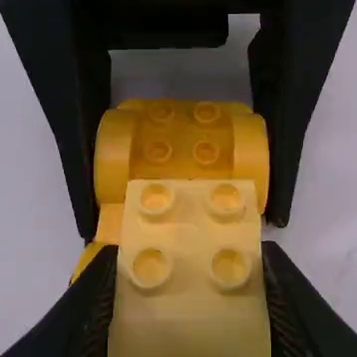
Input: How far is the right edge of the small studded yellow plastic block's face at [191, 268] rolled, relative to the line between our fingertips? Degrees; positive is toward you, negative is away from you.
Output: -2
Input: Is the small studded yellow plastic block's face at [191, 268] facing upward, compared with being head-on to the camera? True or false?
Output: True.
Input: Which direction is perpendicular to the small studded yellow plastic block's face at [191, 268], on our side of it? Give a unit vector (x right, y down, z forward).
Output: x=-0.02, y=-0.50, z=-0.87
